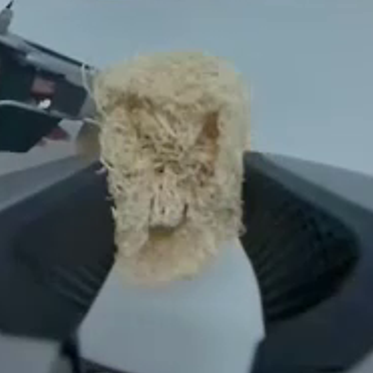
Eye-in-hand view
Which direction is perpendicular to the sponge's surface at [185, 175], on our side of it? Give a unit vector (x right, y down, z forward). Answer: (0.00, 0.43, -0.90)
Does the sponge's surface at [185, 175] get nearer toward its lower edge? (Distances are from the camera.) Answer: no
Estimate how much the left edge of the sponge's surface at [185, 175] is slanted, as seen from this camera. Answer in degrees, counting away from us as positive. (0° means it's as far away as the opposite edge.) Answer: 0
